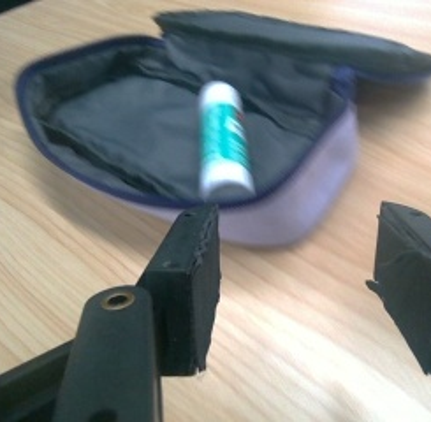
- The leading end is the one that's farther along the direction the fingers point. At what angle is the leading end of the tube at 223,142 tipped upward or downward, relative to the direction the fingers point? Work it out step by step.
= Ends: upper 219,81; lower 226,200
Axis, lower to upper (right, down, forward): (-0.02, -0.72, 0.69)
Fingers: (0.12, -0.30, 0.95)
Result: 29 deg upward
